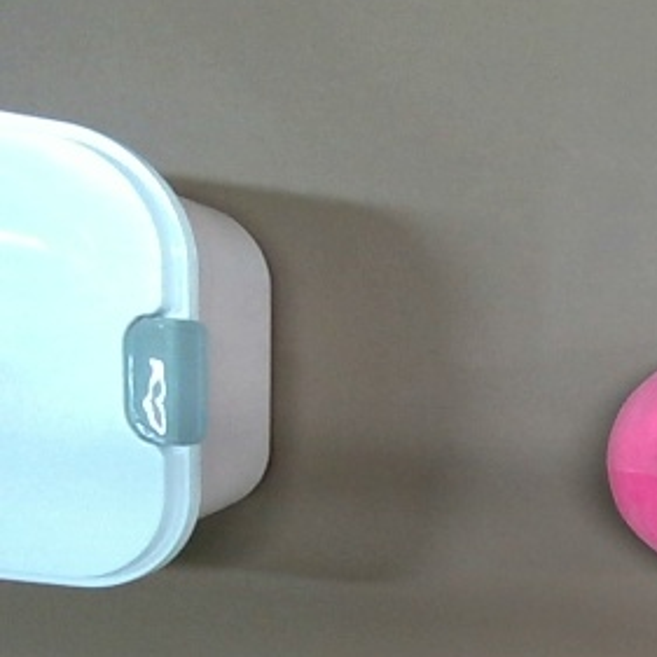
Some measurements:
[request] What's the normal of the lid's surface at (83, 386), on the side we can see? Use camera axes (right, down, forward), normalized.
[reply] x=-0.40, y=0.00, z=-0.92
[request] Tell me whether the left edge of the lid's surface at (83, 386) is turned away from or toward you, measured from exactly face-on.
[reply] Away from me
